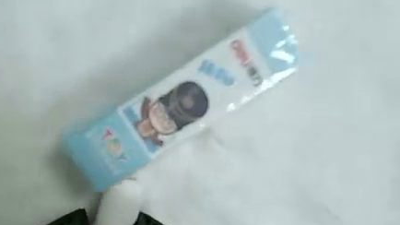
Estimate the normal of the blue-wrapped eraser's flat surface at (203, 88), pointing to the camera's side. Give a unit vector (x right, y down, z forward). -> [0.14, 0.17, -0.98]
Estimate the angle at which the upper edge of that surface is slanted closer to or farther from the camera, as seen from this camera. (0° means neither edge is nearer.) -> Closer to the camera by 7 deg
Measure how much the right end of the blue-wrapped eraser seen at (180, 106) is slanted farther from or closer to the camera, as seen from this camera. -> 0 deg
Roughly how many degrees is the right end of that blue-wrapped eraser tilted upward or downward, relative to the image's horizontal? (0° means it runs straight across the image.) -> Upward by 31 deg
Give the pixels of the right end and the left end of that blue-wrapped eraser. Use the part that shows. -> (295, 36) and (78, 168)
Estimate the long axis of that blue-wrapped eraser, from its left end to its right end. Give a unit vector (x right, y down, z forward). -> [0.86, -0.52, 0.02]
